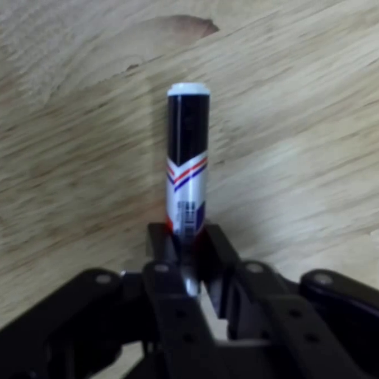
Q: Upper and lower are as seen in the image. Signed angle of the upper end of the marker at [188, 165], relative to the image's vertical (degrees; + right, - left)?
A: 2
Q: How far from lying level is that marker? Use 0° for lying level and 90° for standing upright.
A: 4°.
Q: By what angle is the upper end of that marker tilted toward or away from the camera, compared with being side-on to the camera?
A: Toward by 5°.
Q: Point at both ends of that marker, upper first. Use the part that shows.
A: [191, 82] and [185, 244]
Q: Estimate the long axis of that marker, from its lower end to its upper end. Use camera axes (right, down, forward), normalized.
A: (0.03, -0.99, -0.15)
